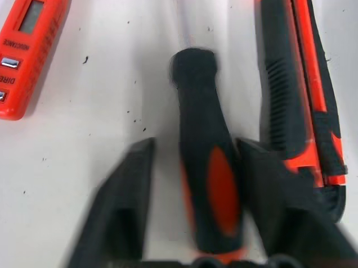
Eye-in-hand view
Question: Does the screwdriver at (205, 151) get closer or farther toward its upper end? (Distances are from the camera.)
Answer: farther

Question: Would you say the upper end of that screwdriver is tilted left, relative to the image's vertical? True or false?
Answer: true

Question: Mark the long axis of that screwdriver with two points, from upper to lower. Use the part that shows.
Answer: (189, 48) and (222, 262)

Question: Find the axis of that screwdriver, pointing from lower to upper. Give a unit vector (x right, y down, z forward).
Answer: x=-0.12, y=-0.97, z=0.23

